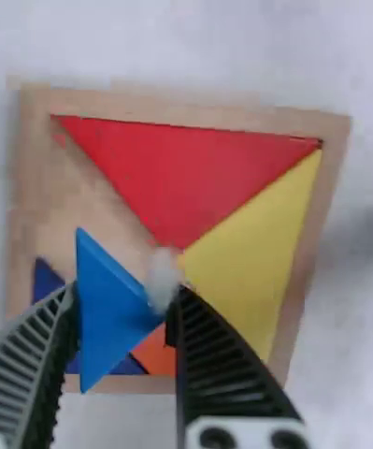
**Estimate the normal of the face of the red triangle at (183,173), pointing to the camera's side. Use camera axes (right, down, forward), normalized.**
[0.23, 0.24, -0.94]

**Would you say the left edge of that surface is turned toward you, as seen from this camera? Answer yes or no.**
yes

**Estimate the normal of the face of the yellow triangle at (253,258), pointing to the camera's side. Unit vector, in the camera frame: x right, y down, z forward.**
[0.25, 0.25, -0.93]

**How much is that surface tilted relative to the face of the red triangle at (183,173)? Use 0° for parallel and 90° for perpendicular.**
2°

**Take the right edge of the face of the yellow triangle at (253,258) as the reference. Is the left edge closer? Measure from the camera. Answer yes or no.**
yes

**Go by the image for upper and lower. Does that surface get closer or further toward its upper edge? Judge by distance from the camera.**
closer

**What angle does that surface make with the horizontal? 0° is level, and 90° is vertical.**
0°

